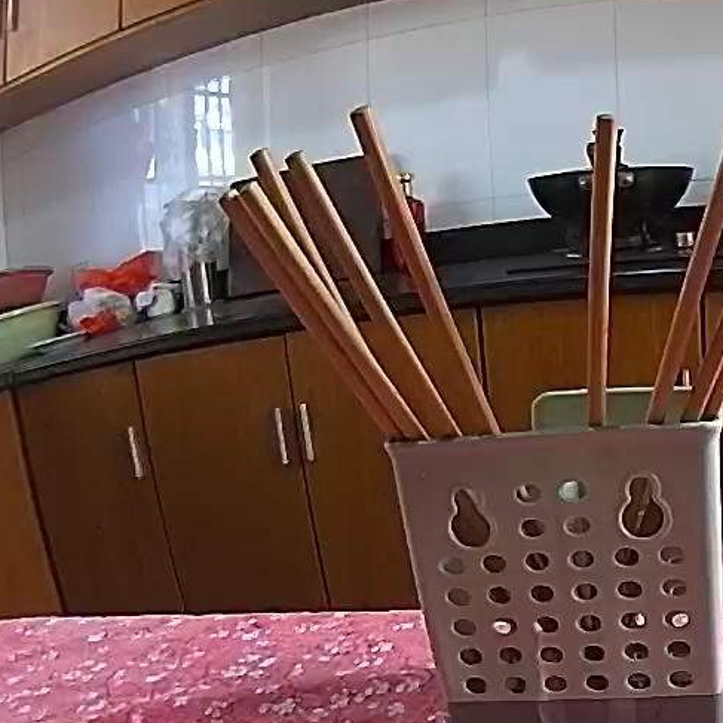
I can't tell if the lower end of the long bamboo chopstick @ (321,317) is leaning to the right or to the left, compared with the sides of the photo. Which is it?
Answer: Right
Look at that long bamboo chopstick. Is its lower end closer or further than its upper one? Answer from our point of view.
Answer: Further
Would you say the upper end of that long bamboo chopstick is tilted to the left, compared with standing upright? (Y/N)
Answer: Y
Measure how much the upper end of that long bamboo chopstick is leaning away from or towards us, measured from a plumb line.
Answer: Towards by 14°
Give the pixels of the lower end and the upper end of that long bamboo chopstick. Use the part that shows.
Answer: (414,445) and (233,189)
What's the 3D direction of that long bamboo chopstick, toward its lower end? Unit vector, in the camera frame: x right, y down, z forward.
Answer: x=0.56, y=0.75, z=0.34
